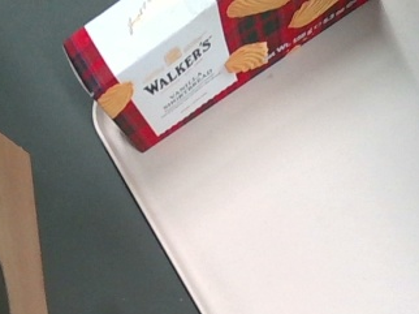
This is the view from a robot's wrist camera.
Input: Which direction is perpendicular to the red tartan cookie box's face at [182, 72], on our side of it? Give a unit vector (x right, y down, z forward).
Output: x=0.54, y=0.74, z=-0.40
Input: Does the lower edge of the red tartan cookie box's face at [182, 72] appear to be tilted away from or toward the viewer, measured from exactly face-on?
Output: Away from the viewer
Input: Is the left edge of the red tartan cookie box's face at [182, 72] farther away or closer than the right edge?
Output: Closer
